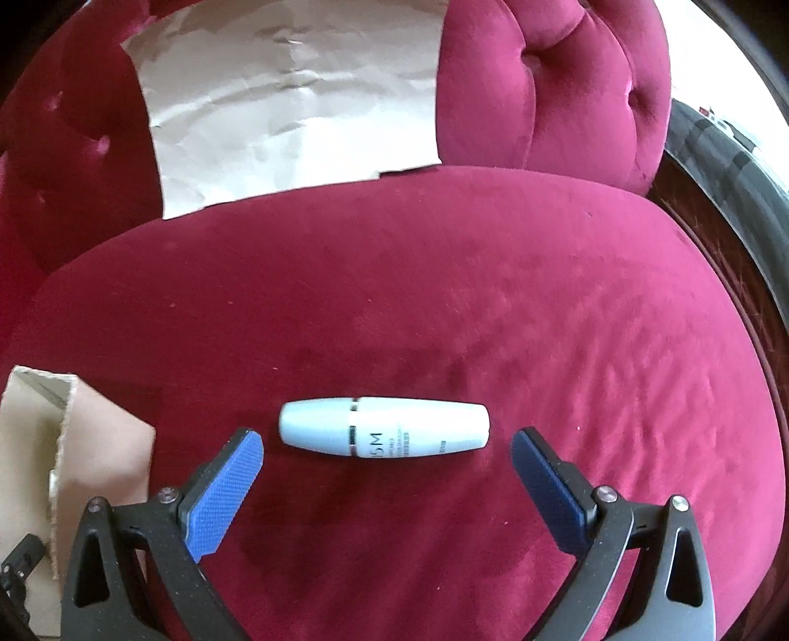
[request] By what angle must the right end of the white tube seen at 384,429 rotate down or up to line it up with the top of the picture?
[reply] 0 degrees
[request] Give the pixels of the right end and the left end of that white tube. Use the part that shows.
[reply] 490,425 and 278,425
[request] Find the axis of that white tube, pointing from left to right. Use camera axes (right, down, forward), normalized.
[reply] x=1.00, y=0.00, z=0.02
